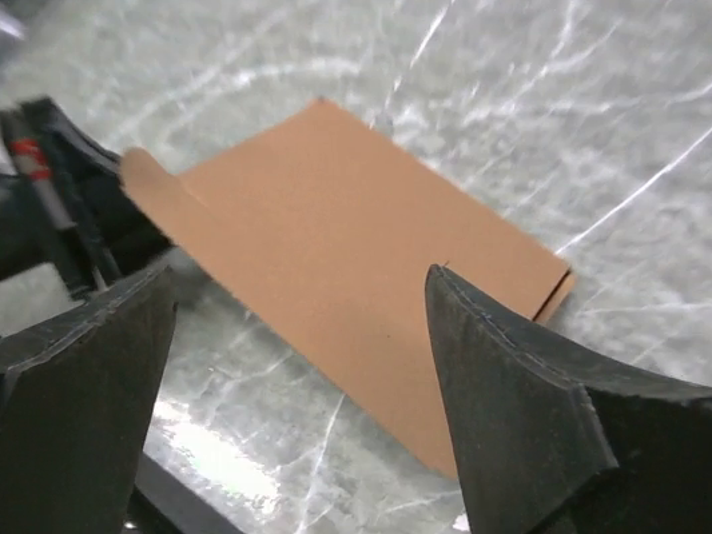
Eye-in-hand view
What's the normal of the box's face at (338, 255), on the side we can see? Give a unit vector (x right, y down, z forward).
[0.26, -0.61, -0.75]
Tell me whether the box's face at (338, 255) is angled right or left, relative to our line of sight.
Right.
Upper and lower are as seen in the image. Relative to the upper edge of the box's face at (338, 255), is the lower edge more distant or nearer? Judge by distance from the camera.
Nearer.
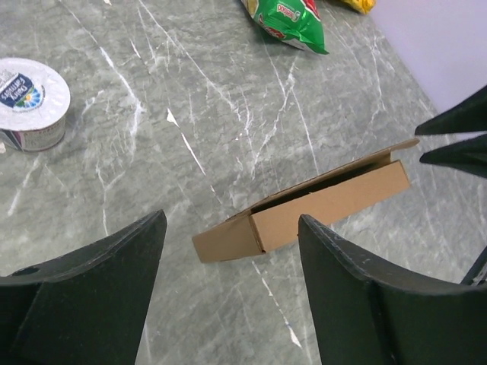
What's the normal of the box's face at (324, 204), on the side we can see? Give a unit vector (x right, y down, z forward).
[0.46, -0.25, -0.85]
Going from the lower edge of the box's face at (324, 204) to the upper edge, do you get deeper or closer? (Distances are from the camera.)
Deeper.
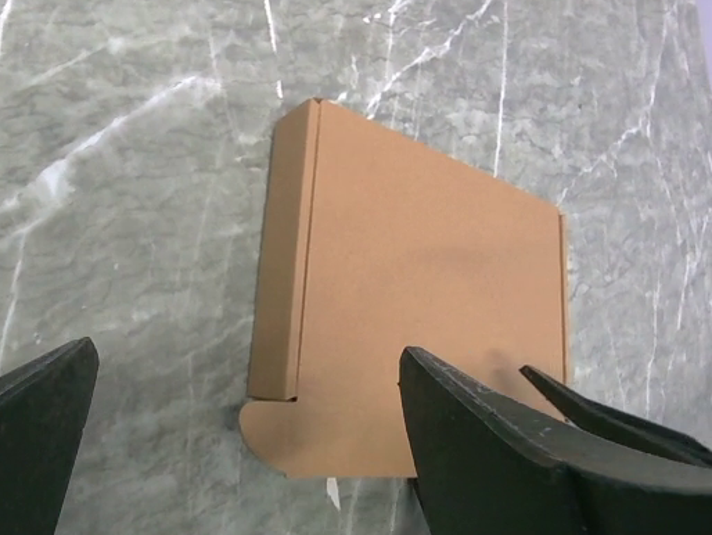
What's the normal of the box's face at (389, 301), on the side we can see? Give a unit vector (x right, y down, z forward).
[0.65, -0.13, -0.74]
